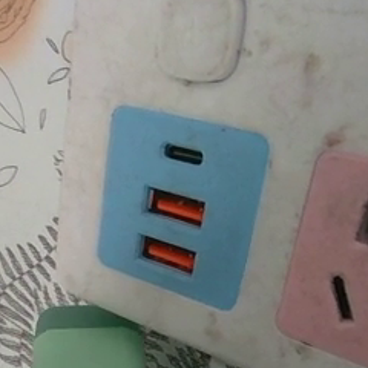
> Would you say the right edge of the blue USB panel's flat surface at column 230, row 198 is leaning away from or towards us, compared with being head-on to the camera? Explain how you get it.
Normal (right, down, forward): (-0.51, 0.12, -0.85)
Result: towards
